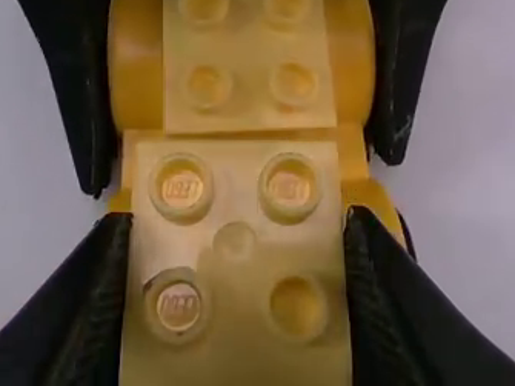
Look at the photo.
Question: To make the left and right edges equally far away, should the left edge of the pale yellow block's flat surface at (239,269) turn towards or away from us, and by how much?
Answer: turn it 2 deg away from us

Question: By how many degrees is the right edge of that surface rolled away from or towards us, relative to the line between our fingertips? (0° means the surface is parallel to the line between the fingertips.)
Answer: 3 deg away from us

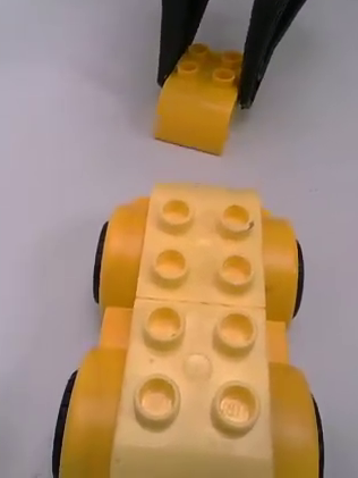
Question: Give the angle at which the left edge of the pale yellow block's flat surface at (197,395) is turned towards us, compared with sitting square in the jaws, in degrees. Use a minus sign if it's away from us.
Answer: 1

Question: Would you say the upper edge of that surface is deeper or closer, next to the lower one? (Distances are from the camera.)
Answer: deeper

